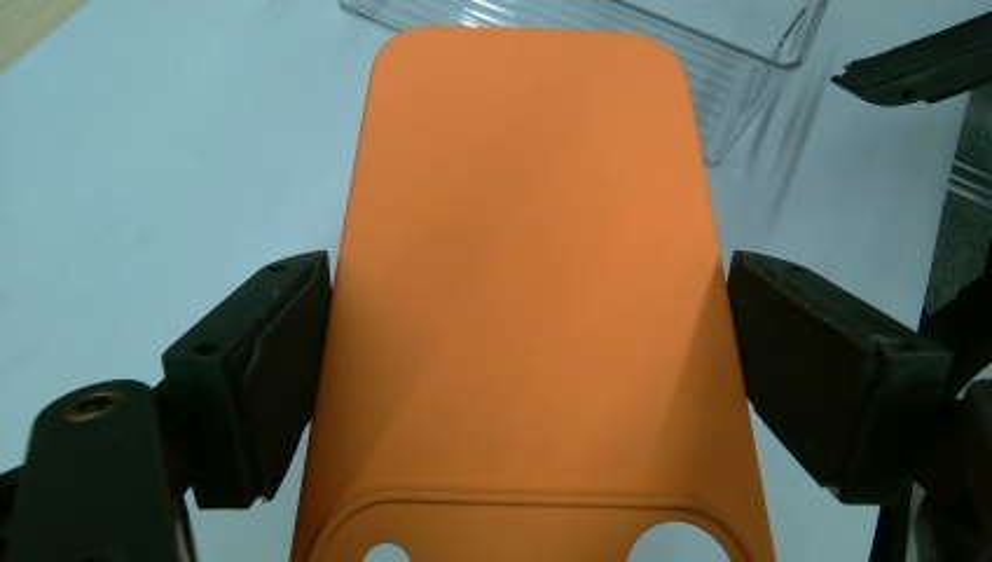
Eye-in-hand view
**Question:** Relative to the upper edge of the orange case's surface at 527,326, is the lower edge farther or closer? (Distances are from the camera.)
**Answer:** Closer.

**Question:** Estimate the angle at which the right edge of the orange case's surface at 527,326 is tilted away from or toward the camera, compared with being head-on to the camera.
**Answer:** 6 degrees away.

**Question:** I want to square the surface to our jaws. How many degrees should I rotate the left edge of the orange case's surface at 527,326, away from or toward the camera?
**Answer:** Turn it 2 degrees away from the camera.

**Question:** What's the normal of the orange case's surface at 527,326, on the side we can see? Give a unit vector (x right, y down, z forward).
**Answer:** (0.04, -0.39, -0.92)

